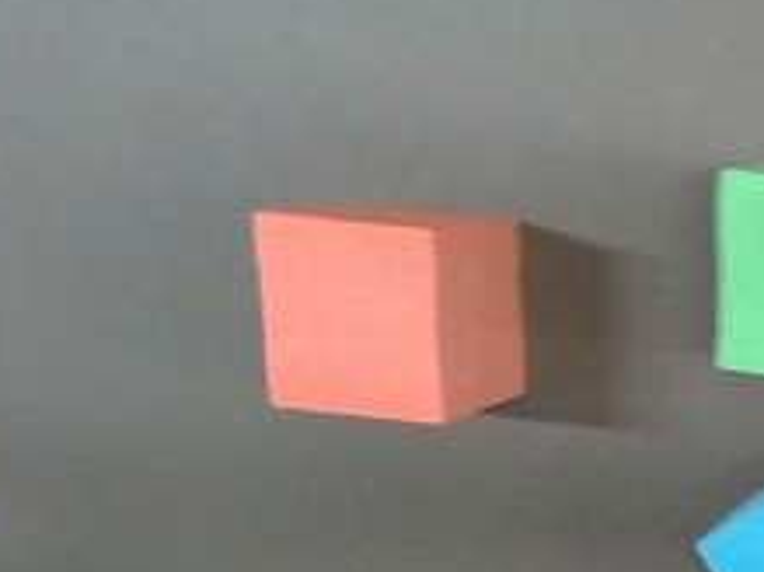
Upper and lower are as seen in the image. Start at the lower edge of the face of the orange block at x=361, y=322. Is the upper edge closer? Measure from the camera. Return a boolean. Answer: True
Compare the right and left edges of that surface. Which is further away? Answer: Left.
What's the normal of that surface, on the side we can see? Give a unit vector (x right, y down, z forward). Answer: x=-0.48, y=0.14, z=-0.87
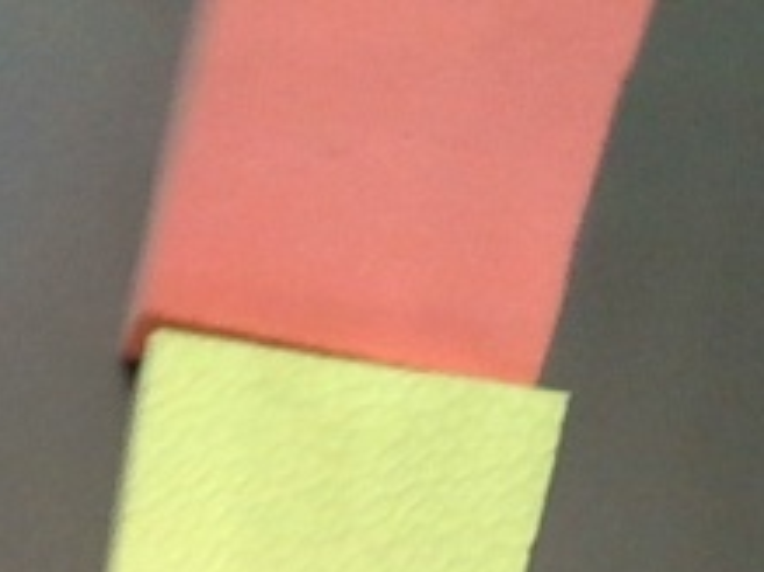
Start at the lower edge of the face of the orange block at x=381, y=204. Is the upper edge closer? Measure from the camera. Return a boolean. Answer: False
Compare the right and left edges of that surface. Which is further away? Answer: Right.
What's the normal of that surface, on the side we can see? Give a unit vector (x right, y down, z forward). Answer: x=0.23, y=-0.13, z=-0.96
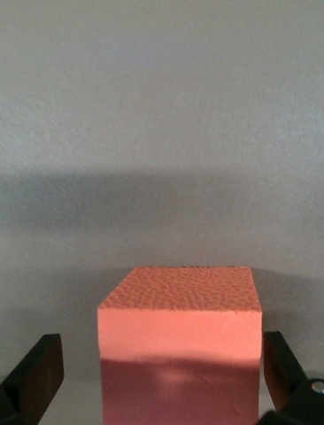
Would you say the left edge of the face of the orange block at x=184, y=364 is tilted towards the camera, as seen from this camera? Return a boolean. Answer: False
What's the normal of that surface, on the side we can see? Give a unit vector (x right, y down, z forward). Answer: x=-0.19, y=0.07, z=-0.98
